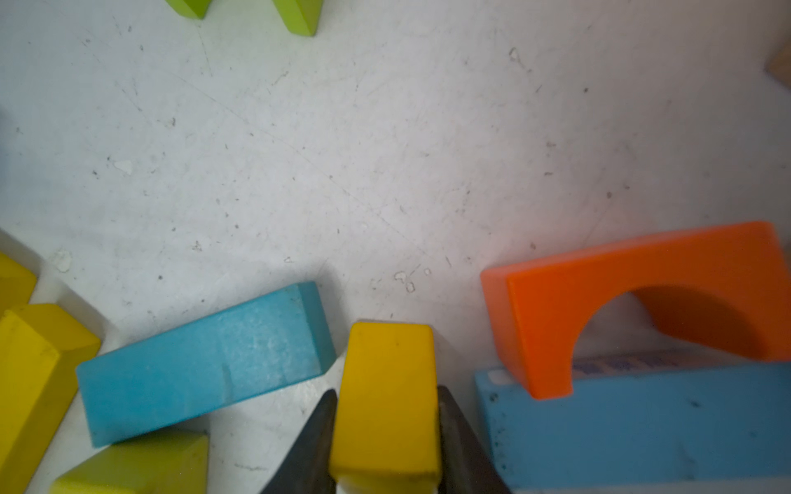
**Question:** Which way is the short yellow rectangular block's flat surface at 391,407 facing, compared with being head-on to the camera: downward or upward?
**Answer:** upward

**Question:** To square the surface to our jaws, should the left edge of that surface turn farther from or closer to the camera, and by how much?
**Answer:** turn it closer to the camera by 2°

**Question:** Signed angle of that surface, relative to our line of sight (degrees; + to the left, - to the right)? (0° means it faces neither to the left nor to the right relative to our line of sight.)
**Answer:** 1

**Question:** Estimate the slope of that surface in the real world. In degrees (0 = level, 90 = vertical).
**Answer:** 42°

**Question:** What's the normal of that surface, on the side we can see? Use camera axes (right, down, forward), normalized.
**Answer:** x=0.00, y=-0.70, z=-0.71

